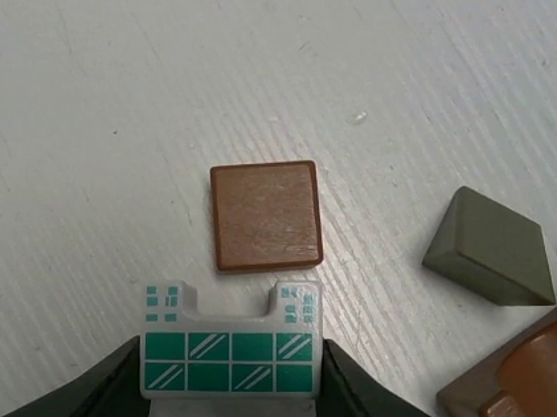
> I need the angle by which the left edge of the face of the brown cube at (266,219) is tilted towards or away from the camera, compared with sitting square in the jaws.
0°.
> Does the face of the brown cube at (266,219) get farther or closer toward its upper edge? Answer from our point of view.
Farther.
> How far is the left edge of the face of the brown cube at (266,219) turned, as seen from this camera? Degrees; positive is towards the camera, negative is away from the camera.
1
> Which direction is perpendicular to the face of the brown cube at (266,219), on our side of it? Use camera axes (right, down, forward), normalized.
x=0.04, y=-0.20, z=-0.98
